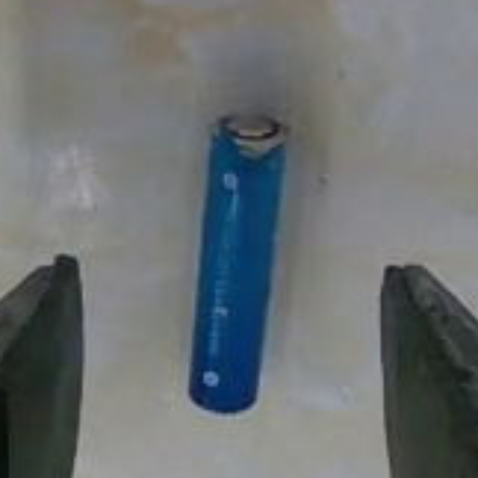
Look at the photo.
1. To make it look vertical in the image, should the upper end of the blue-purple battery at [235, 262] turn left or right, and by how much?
Turn it left by 6 degrees
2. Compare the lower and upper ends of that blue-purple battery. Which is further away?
Lower
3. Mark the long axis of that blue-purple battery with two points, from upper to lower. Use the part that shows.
[251, 115] and [219, 412]
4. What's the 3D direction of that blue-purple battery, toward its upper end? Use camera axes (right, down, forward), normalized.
(0.10, -0.88, -0.47)
